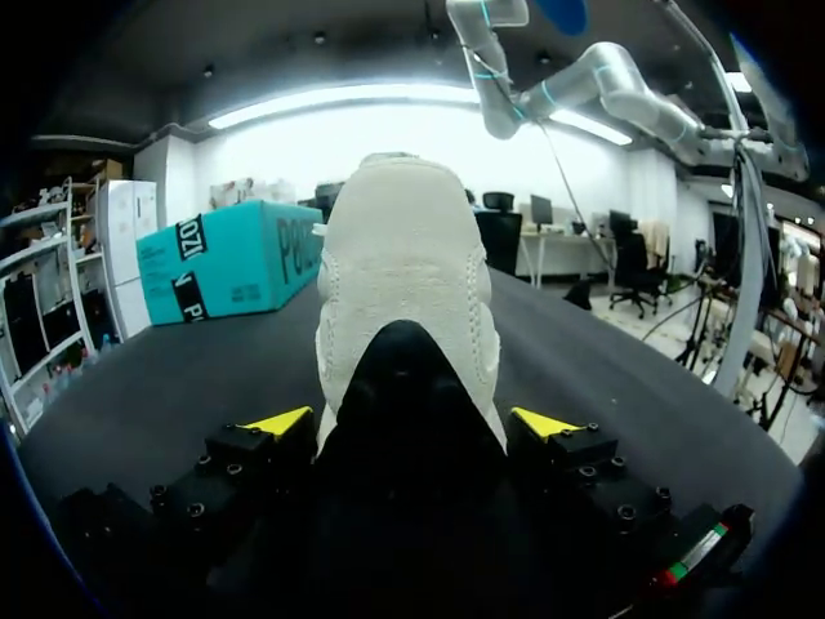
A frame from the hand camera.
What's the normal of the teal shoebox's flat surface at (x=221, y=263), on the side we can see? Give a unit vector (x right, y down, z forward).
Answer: [0.14, 0.33, -0.93]
